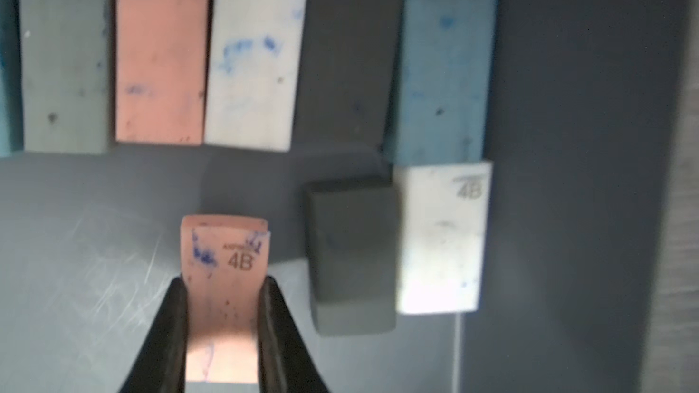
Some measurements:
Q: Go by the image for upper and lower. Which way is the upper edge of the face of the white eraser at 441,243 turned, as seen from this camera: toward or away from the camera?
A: toward
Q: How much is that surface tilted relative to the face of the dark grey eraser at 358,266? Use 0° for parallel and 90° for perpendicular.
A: 2°
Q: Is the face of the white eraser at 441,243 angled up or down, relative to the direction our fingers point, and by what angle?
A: 18° up
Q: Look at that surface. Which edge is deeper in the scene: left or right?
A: right
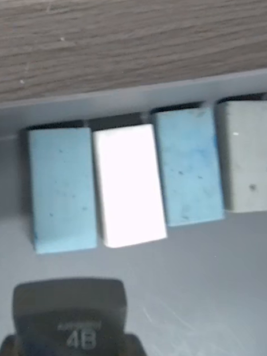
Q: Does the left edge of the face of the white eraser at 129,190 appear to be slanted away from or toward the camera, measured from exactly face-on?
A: toward
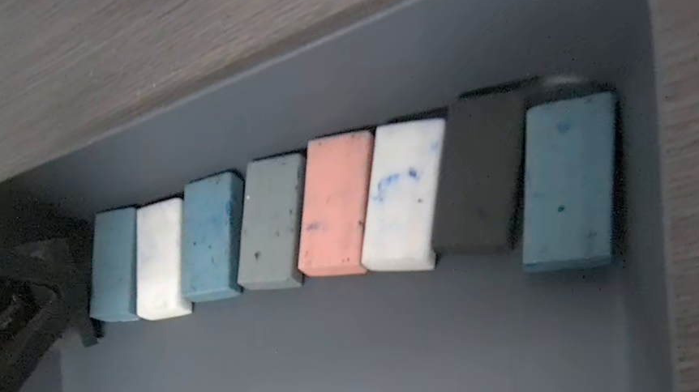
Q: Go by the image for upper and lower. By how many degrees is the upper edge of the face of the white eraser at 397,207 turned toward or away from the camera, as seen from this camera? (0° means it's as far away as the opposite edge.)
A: 22° away
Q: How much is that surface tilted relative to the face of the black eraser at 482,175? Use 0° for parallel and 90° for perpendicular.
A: 2°
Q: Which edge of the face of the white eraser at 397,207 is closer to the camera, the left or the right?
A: right
